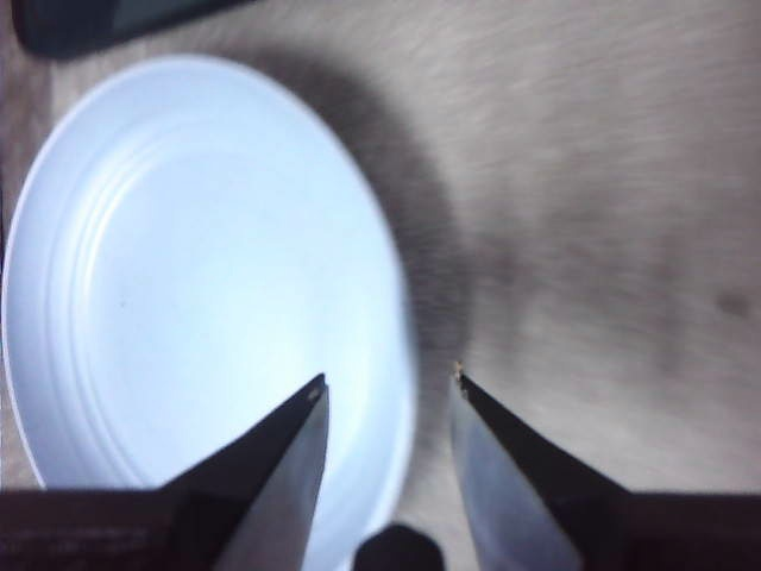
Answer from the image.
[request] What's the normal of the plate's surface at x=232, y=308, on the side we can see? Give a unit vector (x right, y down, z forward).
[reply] [-0.44, 0.05, -0.90]
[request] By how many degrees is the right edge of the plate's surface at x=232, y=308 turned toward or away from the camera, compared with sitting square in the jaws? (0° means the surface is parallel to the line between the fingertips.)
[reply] 26° toward the camera
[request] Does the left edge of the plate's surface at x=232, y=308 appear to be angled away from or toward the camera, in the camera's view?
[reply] Away from the camera
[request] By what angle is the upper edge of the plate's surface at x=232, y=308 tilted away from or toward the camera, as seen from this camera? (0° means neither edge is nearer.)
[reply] 6° toward the camera
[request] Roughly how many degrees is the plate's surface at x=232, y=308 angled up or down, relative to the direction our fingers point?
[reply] 18° up
